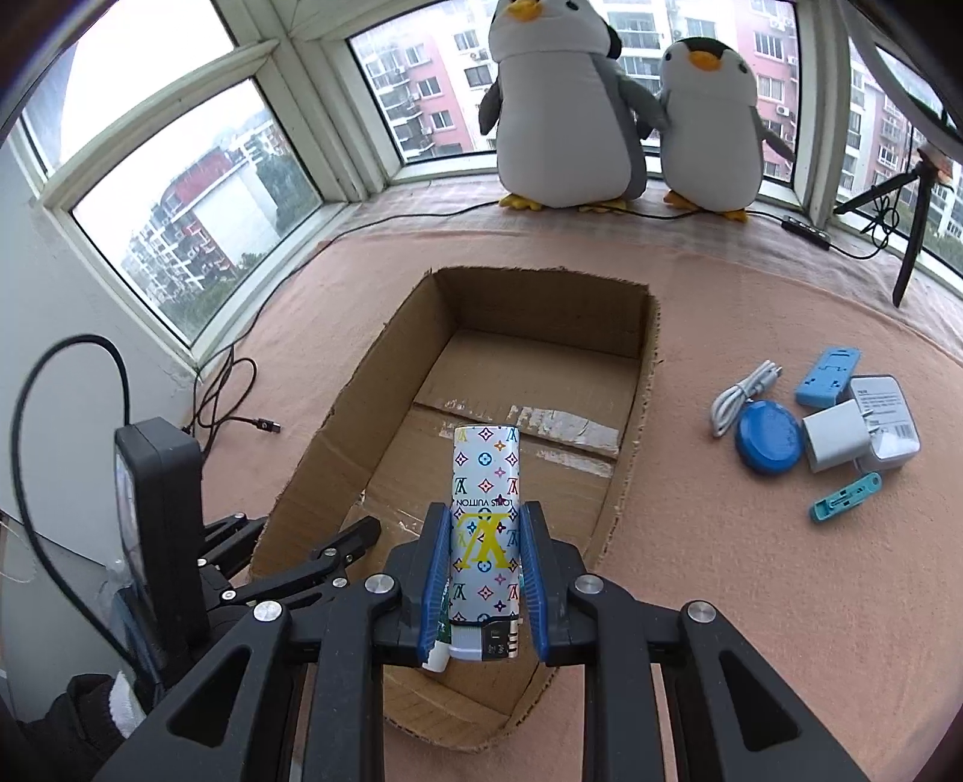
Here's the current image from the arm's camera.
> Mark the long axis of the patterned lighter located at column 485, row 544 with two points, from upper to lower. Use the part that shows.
column 488, row 426 and column 483, row 660
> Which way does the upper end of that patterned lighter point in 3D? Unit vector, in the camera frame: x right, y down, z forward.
(0.02, -0.91, 0.40)
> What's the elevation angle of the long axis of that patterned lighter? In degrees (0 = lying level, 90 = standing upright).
11°
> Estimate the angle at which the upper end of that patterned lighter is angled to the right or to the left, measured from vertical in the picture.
to the right by 1°
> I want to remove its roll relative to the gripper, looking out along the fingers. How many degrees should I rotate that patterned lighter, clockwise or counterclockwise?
turn it counterclockwise by 1°
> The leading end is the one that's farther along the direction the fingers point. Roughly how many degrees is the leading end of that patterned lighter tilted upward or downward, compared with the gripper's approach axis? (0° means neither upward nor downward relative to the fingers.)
upward by 55°
